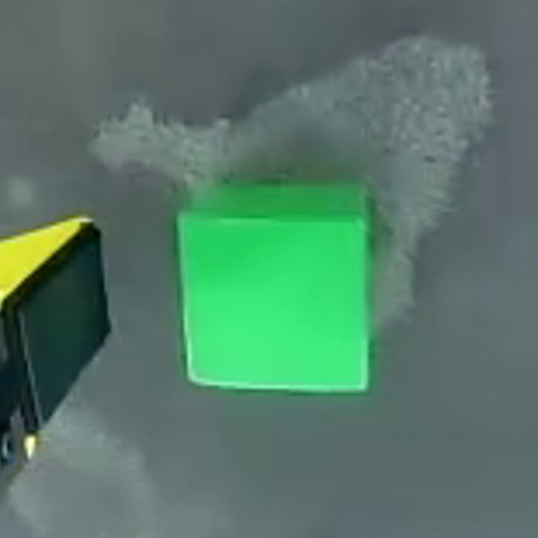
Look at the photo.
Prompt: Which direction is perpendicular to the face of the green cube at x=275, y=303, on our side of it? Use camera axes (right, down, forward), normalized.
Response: (-0.10, 0.26, -0.96)

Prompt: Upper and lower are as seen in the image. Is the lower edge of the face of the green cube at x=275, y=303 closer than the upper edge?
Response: No.

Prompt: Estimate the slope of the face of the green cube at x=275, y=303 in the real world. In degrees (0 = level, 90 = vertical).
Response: 5 deg.

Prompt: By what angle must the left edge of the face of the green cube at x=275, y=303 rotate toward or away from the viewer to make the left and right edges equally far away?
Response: Turn it 5 deg toward the viewer.

